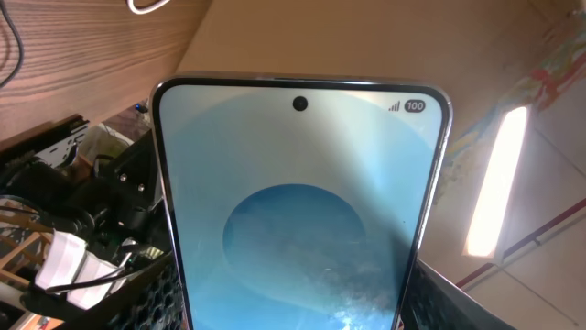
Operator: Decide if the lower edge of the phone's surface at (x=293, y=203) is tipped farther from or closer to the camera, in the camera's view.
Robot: farther
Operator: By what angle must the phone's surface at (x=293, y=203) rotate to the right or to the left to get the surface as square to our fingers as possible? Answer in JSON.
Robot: {"turn": "none", "degrees": 0}
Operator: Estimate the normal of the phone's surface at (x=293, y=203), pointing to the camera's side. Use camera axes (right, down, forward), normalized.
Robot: [-0.01, 0.36, -0.93]
